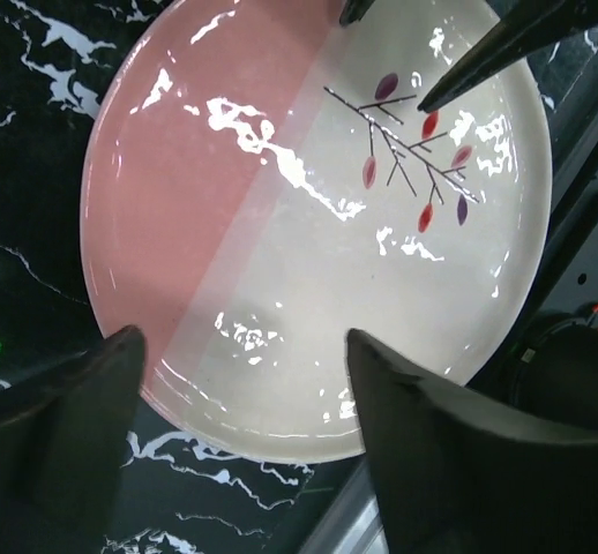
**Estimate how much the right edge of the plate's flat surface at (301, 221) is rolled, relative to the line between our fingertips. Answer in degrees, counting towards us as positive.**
-18

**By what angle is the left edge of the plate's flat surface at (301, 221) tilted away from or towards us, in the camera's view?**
24 degrees towards

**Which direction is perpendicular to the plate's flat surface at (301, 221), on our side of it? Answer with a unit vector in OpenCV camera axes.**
[0.40, 0.23, -0.89]

